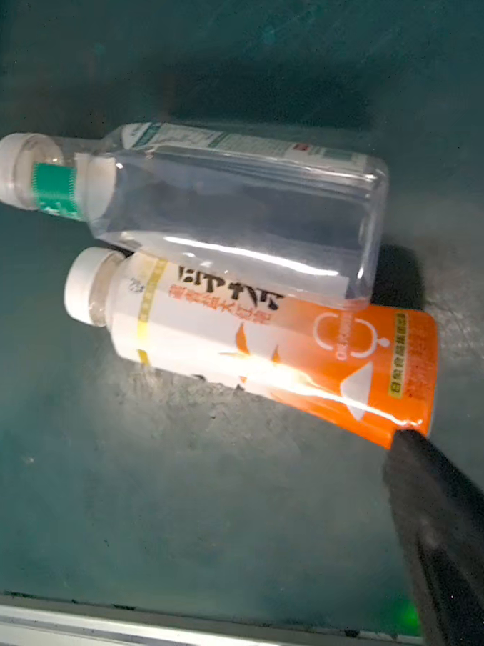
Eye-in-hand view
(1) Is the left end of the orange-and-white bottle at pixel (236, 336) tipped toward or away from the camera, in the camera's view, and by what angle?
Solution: Away from the camera by 11°.
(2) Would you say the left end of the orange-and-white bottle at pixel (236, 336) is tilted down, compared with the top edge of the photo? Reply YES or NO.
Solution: NO
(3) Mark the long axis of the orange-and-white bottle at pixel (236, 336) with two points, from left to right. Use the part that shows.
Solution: (66, 281) and (433, 399)
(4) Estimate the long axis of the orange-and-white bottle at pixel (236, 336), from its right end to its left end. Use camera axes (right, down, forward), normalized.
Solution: [-0.95, -0.26, 0.16]
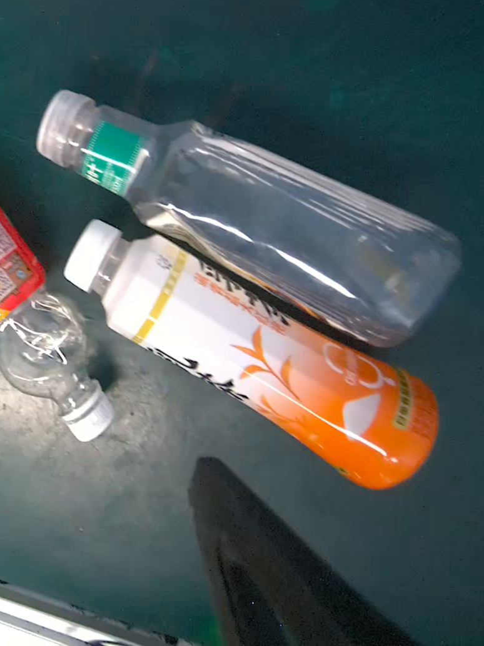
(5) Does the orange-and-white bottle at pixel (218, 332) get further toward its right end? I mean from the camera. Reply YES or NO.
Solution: YES
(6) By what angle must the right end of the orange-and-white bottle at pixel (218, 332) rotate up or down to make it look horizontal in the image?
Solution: Turn it up by 32°.
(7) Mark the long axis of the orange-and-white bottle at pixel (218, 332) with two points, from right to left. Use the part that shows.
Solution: (424, 462) and (77, 242)
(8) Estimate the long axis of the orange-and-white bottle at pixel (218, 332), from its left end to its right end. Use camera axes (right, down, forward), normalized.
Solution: [0.82, 0.52, 0.25]
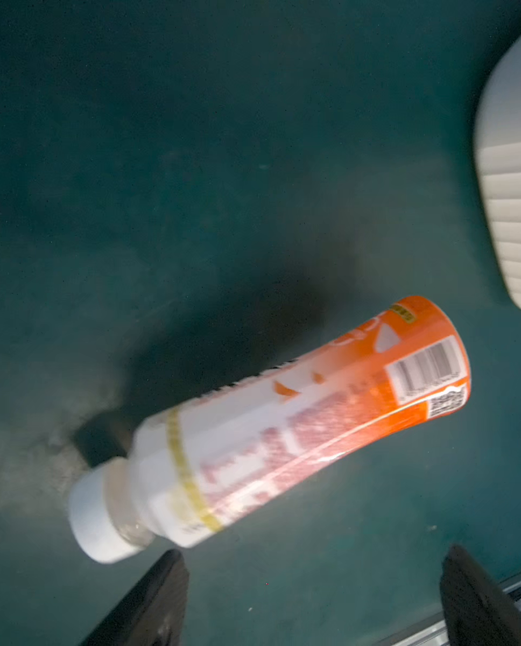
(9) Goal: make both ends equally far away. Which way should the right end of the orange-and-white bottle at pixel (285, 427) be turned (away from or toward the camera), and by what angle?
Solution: Turn it away from the camera by 4°.
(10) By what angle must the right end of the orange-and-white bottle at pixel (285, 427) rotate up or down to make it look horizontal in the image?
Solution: Turn it down by 27°.
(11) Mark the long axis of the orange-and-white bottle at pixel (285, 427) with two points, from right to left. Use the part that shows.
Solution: (459, 338) and (74, 537)
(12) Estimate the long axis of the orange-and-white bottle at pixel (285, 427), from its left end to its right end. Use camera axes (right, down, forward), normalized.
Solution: [0.91, -0.41, -0.01]
